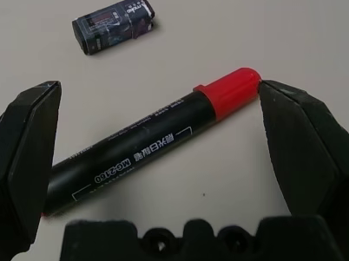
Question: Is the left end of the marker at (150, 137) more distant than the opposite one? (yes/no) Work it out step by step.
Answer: Ends: left (37, 200); right (260, 76)
Axis, right to left (right, down, forward): x=-0.84, y=0.47, z=-0.27
Result: no

